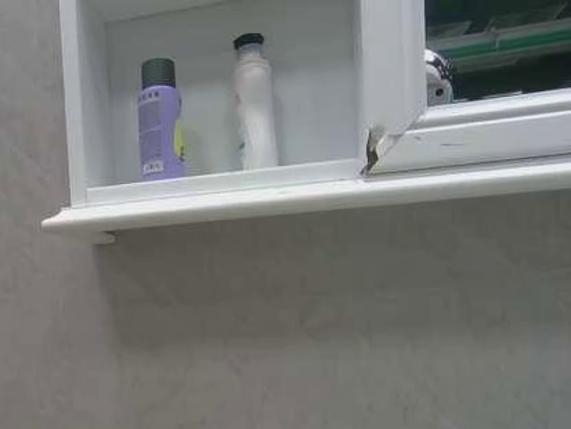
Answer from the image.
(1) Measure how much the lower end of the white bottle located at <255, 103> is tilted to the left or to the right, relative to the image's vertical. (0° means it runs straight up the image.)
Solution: To the right by 6°
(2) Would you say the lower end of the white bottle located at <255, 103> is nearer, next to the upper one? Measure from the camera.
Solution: Yes
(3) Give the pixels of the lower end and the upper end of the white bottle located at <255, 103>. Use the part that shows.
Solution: <261, 167> and <248, 33>
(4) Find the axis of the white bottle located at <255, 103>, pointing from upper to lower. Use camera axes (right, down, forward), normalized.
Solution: (0.11, 0.98, -0.18)
